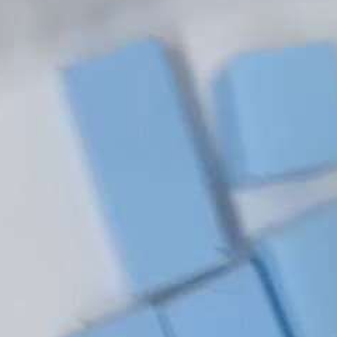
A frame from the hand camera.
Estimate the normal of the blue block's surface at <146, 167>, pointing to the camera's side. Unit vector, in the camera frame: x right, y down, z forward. x=0.11, y=-0.09, z=-0.99
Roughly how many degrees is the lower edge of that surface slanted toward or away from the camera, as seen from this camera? Toward by 5 deg
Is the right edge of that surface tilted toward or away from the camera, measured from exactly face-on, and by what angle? Away by 5 deg
